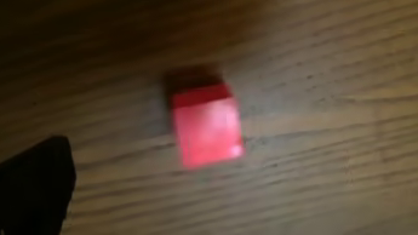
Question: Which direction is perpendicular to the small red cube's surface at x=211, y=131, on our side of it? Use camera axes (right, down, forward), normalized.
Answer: (0.06, 0.33, -0.94)

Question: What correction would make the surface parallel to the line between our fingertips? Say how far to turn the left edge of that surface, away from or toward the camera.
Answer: Turn it 14 degrees away from the camera

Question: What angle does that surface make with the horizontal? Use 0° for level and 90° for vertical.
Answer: 4 degrees

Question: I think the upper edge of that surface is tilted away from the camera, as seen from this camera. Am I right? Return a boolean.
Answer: False

